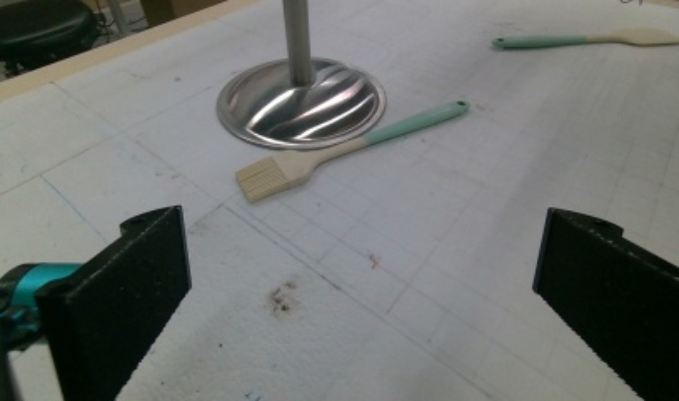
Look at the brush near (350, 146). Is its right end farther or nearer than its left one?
farther
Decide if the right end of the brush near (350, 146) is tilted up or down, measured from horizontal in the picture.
up
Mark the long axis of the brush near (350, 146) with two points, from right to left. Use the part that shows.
(468, 104) and (239, 186)
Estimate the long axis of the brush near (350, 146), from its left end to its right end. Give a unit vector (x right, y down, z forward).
x=0.87, y=-0.36, z=0.35
